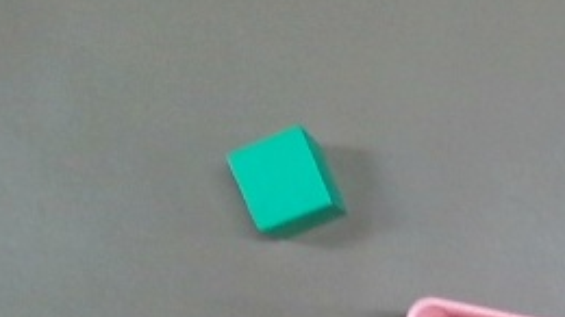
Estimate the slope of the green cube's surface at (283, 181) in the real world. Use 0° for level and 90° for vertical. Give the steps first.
Normal (right, down, forward): (-0.29, -0.08, -0.95)
Up: (-0.25, -0.19, -0.95)
Result: 6°
